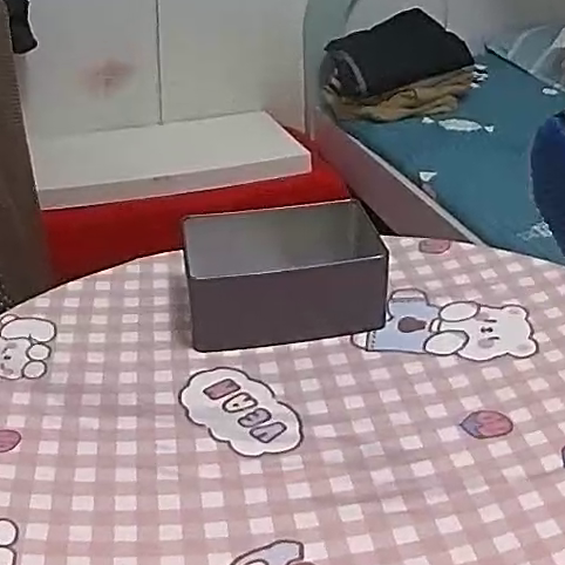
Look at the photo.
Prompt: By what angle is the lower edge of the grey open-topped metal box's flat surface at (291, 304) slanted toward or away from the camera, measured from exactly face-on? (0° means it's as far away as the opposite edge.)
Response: 35 degrees away

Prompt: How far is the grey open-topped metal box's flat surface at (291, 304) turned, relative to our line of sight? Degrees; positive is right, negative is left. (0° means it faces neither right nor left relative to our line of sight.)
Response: 14

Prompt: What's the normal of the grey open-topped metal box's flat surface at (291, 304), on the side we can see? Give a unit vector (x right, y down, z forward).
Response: x=0.18, y=0.54, z=-0.82

